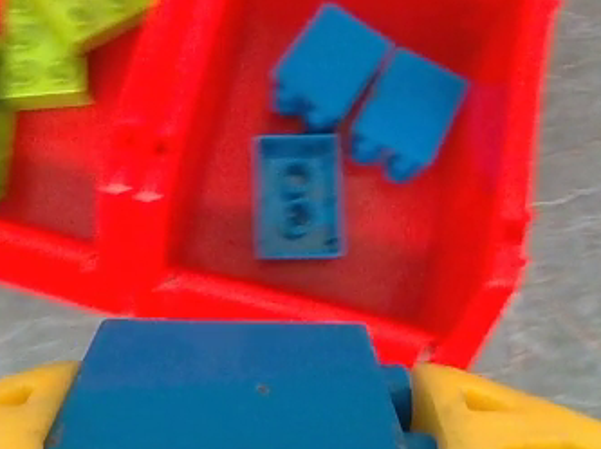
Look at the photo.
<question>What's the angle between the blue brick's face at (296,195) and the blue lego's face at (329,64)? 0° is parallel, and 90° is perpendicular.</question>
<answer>6°</answer>
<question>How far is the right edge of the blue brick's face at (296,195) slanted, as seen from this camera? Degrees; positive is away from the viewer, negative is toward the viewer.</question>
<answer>-1</answer>
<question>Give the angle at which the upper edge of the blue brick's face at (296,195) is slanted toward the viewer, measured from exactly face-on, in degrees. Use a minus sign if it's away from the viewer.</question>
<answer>-6</answer>
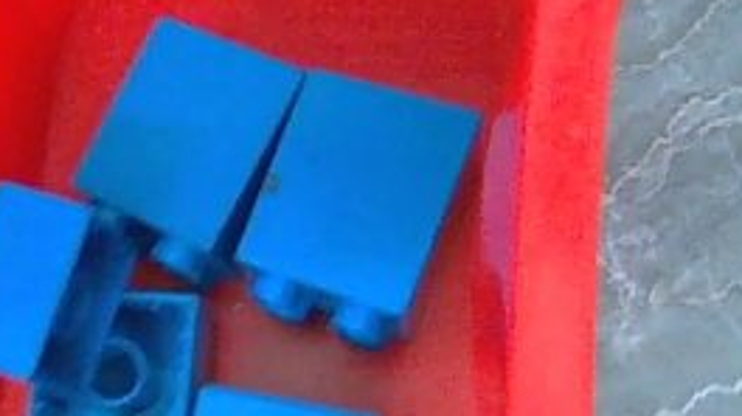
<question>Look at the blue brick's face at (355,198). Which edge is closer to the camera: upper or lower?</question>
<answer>the lower edge</answer>
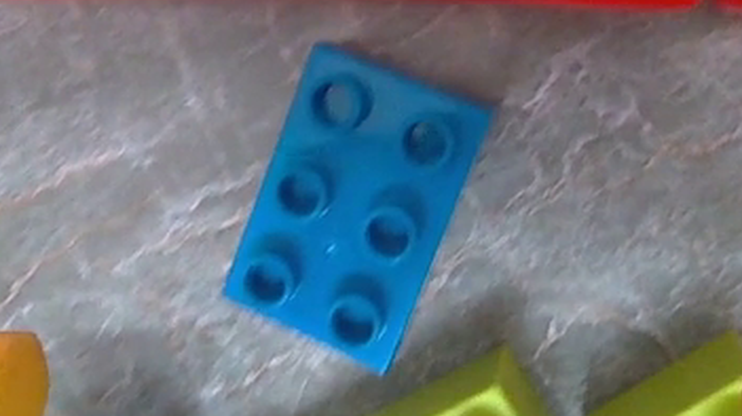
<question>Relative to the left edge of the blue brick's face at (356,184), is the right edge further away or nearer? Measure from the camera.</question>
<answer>nearer</answer>
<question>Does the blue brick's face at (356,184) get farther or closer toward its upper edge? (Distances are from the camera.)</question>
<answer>closer</answer>
